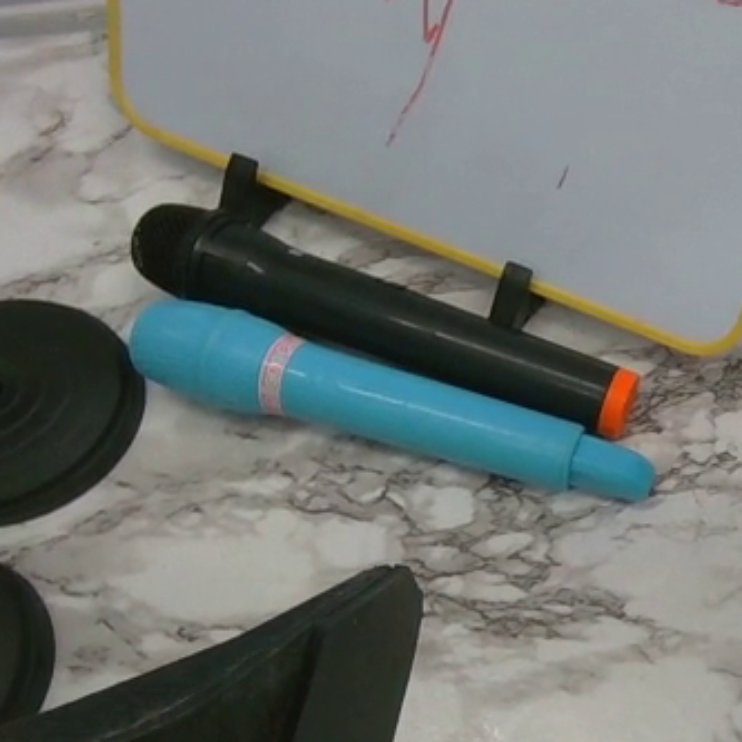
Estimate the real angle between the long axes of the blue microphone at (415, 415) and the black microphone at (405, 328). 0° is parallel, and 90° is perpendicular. 4°
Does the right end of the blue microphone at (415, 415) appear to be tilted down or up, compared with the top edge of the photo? Down
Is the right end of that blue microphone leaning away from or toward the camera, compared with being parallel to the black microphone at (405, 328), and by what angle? 2° away
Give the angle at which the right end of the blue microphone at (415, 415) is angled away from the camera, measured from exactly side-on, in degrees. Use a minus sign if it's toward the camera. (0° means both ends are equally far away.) -17
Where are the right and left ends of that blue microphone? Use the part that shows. (654, 486) and (132, 330)
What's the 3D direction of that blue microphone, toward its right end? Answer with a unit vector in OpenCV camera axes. (0.91, 0.27, -0.32)
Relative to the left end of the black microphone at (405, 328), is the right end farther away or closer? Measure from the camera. Closer
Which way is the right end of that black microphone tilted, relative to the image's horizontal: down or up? Down
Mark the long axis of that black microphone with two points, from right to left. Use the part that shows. (630, 410) and (134, 231)
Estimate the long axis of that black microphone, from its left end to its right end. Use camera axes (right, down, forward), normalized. (0.88, 0.32, -0.36)
